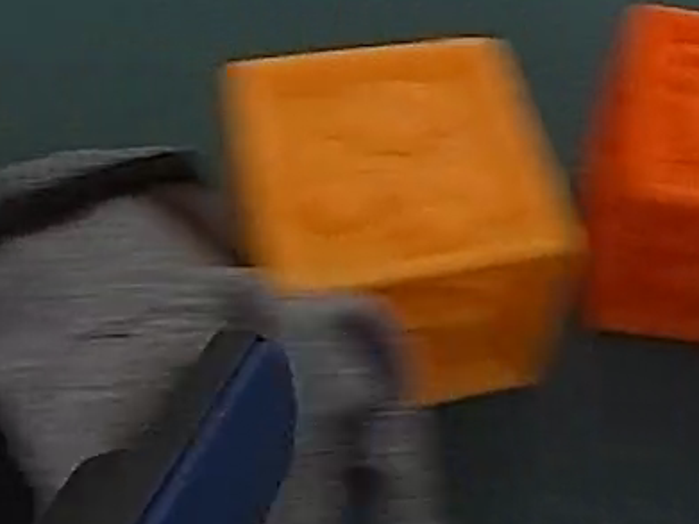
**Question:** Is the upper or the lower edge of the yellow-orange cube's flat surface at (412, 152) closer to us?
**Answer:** Lower

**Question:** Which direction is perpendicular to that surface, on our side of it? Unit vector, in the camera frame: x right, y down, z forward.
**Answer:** x=0.05, y=-0.50, z=-0.87

